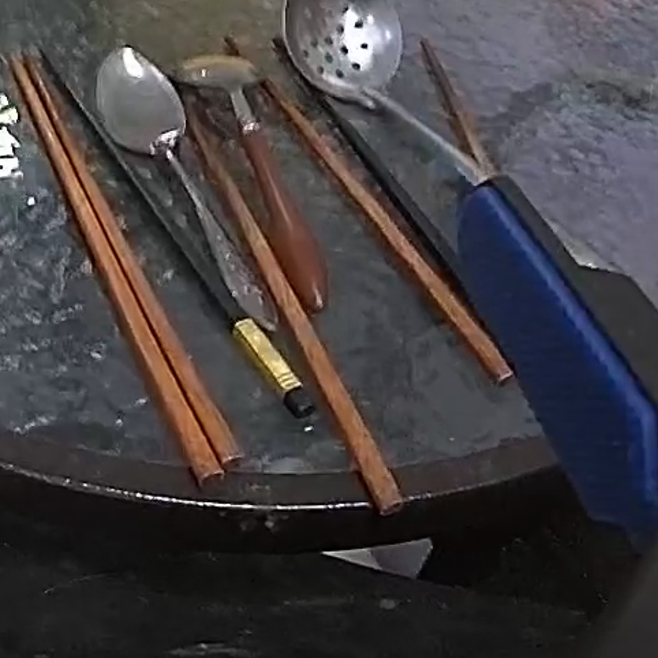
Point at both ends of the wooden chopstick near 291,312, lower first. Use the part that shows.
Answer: 395,511 and 187,110
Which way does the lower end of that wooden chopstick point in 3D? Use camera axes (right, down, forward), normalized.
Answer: (0.40, 0.72, -0.57)
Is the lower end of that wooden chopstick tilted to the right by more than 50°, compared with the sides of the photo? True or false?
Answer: false
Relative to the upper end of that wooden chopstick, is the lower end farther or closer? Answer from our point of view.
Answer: closer
